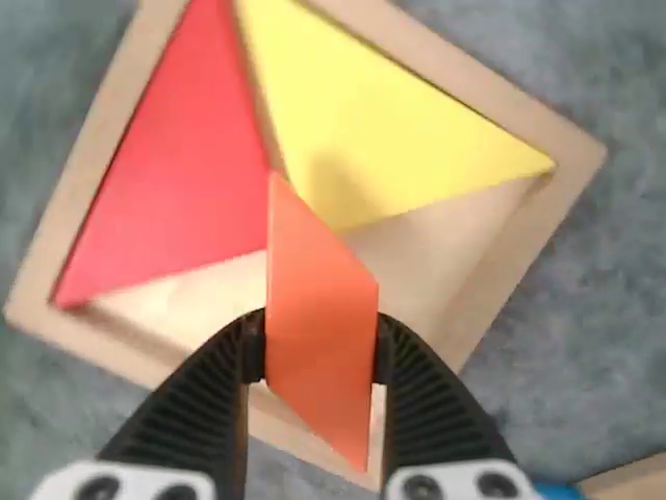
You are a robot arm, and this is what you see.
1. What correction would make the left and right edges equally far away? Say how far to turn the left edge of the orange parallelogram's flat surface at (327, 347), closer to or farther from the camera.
turn it farther from the camera by 1 degree
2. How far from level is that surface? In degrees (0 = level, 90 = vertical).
10 degrees
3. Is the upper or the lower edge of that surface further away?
lower
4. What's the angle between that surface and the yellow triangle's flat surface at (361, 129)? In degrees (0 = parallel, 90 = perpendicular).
8 degrees
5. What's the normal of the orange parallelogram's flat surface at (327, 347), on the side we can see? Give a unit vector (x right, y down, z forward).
(0.03, 0.12, -0.99)
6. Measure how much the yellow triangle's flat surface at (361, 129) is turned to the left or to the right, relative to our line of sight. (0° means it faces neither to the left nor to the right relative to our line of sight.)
right by 5 degrees
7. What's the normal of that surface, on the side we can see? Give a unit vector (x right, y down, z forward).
(0.03, 0.25, -0.97)
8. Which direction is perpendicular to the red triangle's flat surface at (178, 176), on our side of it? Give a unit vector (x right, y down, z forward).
(0.00, 0.24, -0.97)
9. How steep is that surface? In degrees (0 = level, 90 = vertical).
4 degrees
